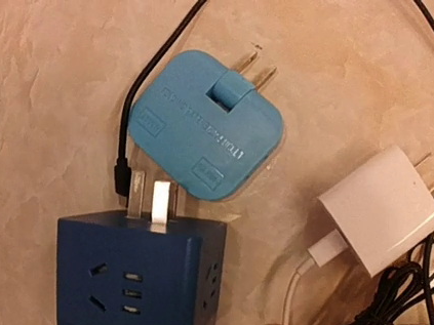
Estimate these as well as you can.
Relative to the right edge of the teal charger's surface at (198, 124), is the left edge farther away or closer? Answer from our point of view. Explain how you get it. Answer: Normal (right, down, forward): (-0.15, -0.11, -0.98)
Result: farther away
